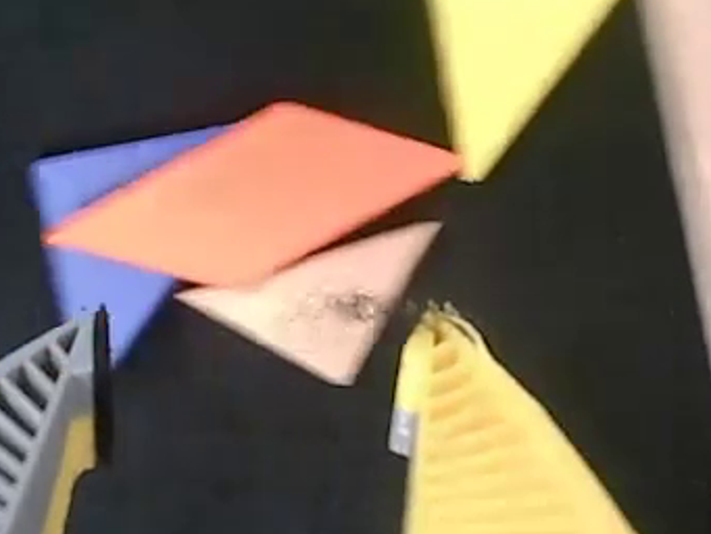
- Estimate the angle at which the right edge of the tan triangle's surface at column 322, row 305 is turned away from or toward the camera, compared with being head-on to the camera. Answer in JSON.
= {"direction": "away", "degrees": 3}
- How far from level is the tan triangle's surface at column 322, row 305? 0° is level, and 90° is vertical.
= 2°
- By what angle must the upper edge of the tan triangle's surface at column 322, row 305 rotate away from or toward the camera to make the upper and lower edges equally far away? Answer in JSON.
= {"turn": "away", "degrees": 13}
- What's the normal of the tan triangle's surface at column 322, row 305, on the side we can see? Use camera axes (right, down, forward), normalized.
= (0.08, 0.18, -0.98)
